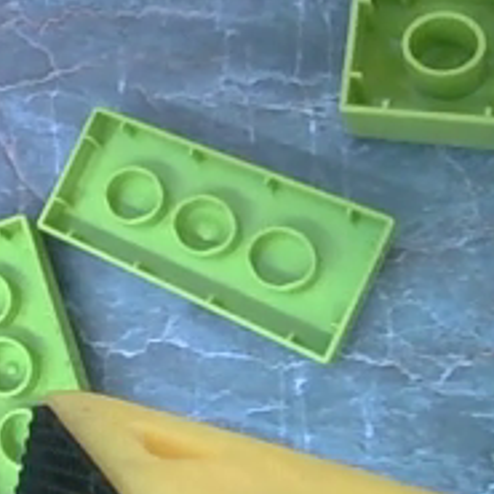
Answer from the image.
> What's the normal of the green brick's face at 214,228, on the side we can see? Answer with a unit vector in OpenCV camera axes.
[-0.18, -0.12, -0.98]
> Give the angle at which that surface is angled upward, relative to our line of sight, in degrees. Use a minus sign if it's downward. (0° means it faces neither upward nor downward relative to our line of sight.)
8
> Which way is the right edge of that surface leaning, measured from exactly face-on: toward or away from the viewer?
Toward the viewer.
